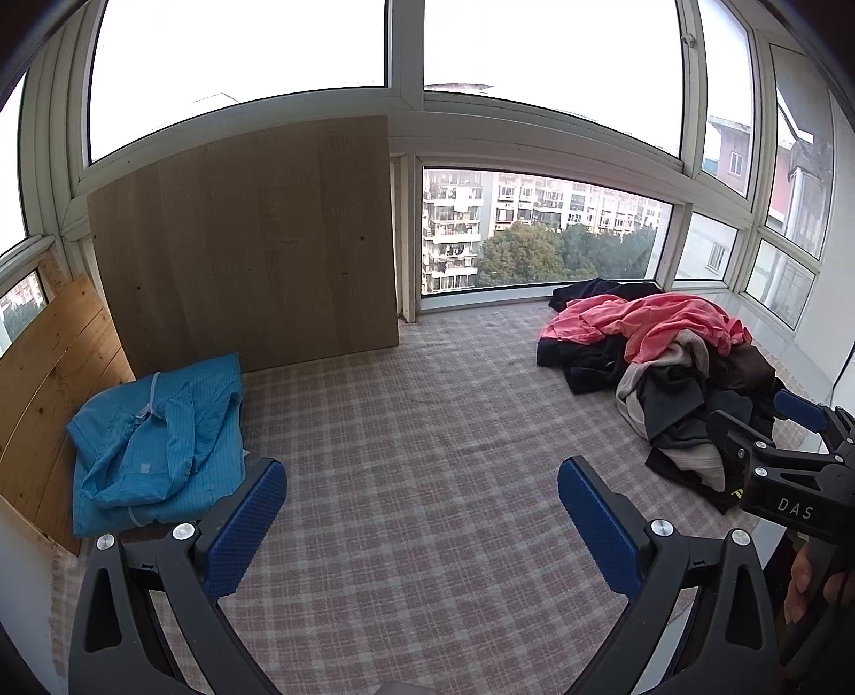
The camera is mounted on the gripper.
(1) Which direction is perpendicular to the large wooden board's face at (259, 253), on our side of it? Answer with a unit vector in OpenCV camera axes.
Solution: x=0.29, y=0.46, z=-0.84
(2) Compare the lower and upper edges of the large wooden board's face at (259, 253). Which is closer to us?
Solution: The upper edge
